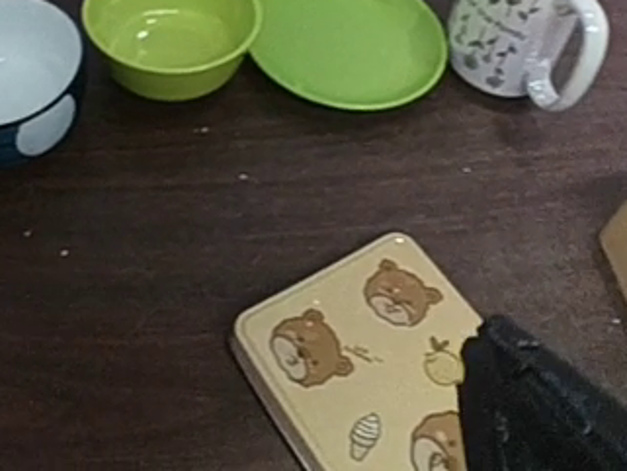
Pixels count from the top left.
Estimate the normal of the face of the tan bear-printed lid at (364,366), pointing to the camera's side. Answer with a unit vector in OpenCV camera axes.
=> (0.20, -0.50, -0.84)
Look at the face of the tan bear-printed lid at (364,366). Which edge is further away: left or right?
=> the right edge
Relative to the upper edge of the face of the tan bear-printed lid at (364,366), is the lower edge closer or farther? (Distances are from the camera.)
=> closer
